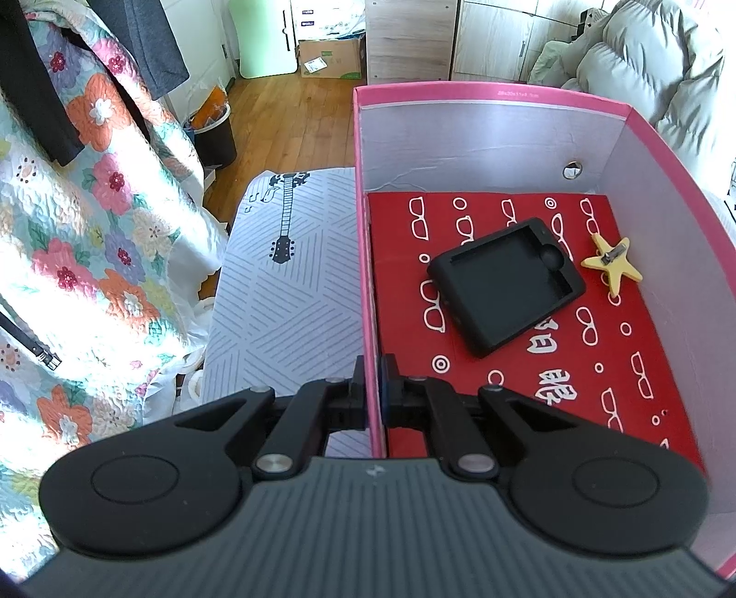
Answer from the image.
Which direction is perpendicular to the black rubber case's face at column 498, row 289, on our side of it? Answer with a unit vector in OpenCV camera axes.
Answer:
[0.01, -0.42, -0.91]
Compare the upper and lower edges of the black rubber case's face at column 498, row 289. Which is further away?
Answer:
The upper edge.
